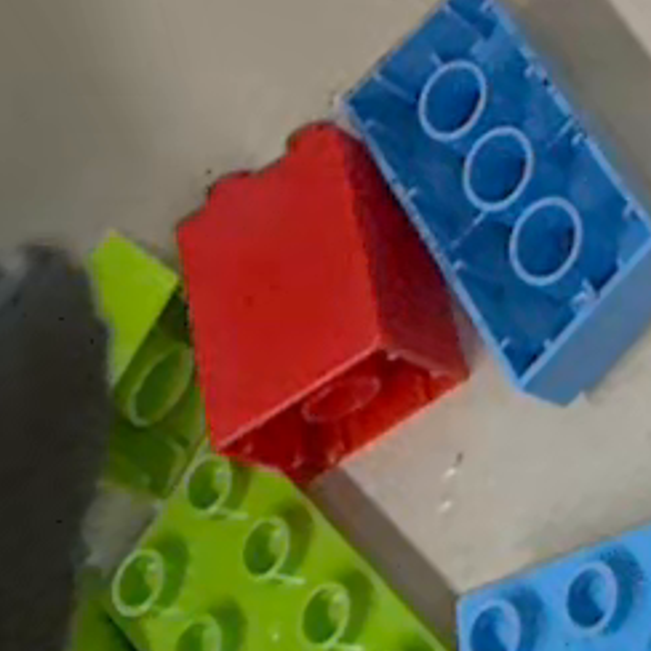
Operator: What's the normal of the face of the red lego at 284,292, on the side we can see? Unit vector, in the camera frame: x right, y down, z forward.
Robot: [-0.50, -0.21, -0.84]
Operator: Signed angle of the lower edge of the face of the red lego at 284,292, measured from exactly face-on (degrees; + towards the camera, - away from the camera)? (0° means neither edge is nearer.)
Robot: 15
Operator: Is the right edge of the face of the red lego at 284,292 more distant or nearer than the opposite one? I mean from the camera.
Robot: nearer
